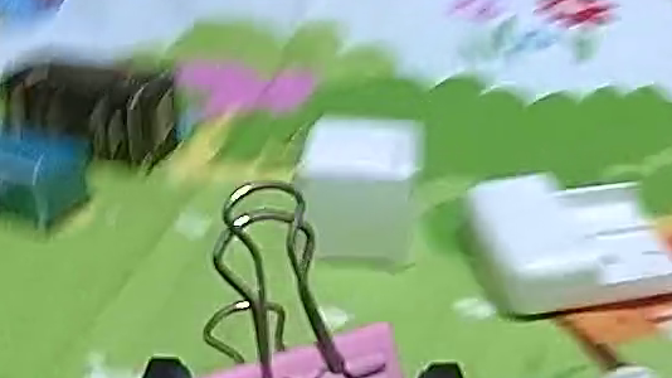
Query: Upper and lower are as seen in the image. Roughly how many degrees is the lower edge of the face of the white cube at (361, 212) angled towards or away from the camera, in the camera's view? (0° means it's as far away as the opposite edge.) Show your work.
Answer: Normal (right, down, forward): [-0.06, 0.45, -0.89]
Result: Away from the camera by 28 degrees
